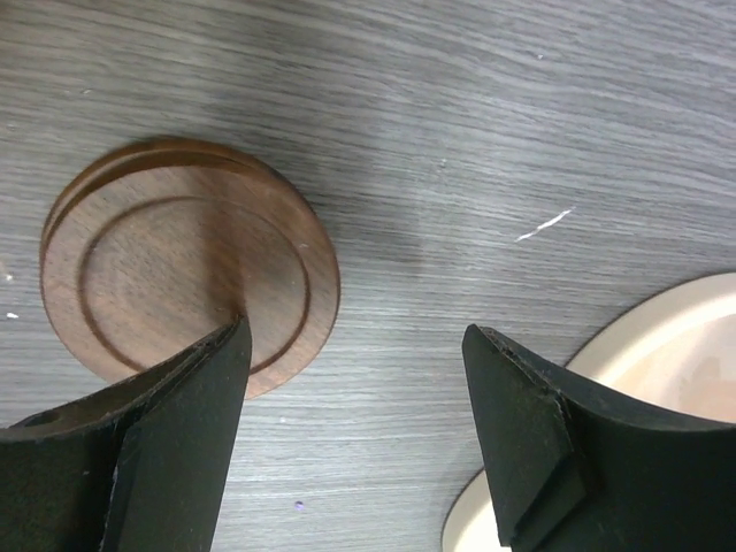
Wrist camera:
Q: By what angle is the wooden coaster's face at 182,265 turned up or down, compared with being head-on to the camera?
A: 28 degrees down.
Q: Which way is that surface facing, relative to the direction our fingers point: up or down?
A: Up.
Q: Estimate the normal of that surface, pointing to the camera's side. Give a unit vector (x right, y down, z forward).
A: x=0.21, y=0.48, z=-0.85
